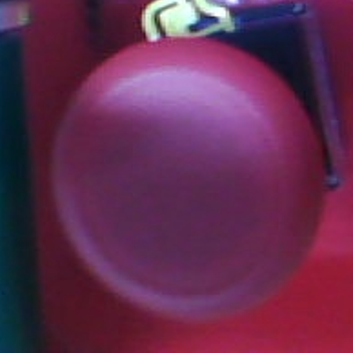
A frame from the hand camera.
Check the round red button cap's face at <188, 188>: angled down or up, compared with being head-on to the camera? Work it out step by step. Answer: Normal (right, down, forward): x=-0.24, y=0.26, z=-0.94
Result: down
